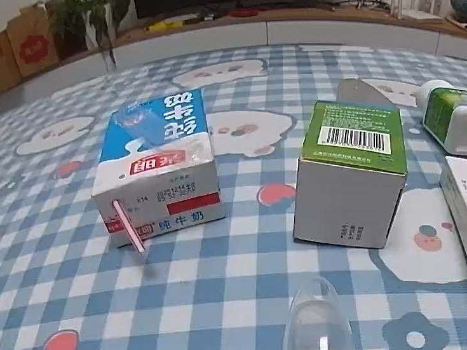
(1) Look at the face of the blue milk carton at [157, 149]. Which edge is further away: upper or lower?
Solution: The upper edge
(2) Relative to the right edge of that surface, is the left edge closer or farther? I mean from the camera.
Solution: Farther
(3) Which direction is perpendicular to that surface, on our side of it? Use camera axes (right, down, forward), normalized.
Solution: (-0.14, -0.81, -0.57)
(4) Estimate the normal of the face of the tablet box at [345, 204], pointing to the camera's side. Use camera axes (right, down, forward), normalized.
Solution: (-0.22, 0.55, -0.81)
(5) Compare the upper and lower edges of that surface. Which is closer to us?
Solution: The upper edge
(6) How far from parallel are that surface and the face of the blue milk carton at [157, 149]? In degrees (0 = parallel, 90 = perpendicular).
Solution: 87 degrees
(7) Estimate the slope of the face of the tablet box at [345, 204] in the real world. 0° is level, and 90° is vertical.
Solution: 88 degrees
